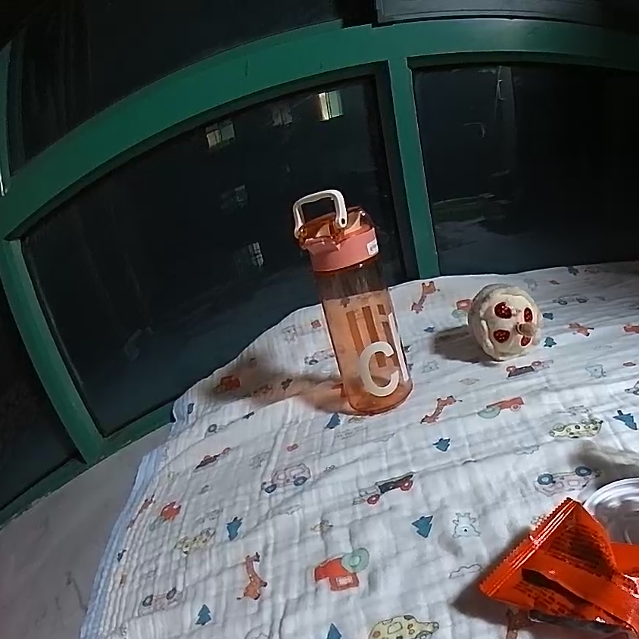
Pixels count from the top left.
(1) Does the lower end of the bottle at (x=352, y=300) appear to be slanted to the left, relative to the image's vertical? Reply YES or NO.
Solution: NO
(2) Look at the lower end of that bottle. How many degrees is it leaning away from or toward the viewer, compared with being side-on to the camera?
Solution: away by 15 degrees
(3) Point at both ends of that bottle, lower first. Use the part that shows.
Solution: (x=384, y=411) and (x=326, y=189)
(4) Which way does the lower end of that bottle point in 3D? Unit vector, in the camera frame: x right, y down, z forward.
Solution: (0.31, 0.91, 0.26)
